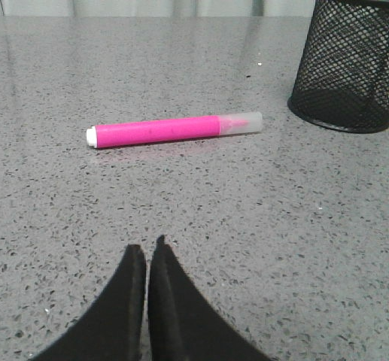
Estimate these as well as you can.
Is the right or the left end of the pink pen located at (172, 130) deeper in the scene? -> Right
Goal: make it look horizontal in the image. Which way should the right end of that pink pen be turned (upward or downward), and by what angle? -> Turn it down by 6 deg
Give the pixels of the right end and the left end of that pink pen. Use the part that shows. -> (262, 120) and (86, 138)
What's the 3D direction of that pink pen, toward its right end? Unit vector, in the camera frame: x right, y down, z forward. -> (0.93, -0.13, 0.35)
